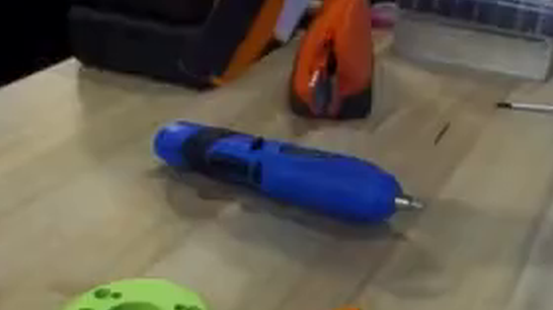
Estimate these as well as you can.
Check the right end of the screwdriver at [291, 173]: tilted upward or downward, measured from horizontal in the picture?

Down.

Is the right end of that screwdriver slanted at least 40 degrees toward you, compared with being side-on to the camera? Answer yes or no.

No.

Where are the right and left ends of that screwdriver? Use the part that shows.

[421, 208] and [155, 137]

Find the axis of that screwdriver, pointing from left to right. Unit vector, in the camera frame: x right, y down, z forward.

(0.86, 0.21, -0.47)

